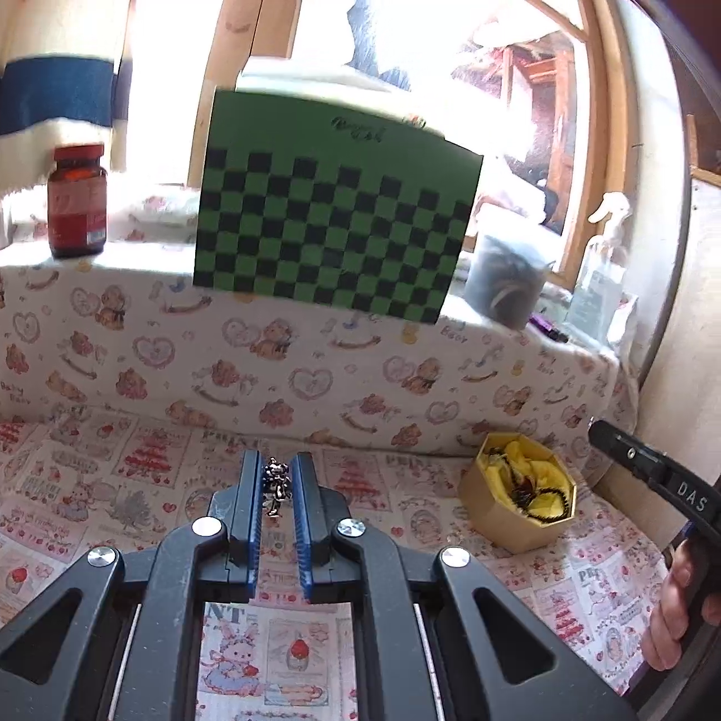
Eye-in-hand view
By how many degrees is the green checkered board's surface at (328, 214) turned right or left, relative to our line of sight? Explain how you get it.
Normal (right, down, forward): x=0.19, y=0.53, z=-0.83
Result: Right by 8°

